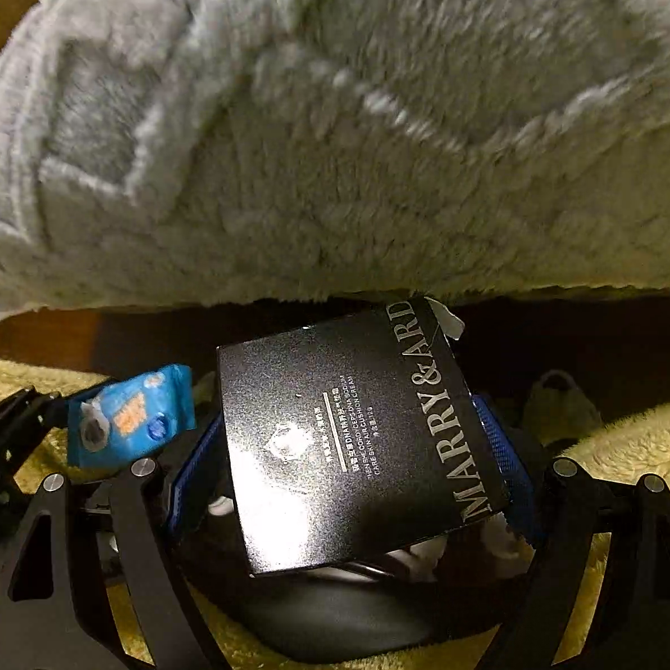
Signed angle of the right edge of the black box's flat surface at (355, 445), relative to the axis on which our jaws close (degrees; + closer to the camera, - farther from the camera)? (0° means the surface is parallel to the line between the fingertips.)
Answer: 10
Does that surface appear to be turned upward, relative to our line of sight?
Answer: Yes
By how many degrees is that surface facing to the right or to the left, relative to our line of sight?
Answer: Left by 9°
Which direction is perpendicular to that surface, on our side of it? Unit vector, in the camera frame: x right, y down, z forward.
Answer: x=-0.21, y=-0.49, z=-0.85
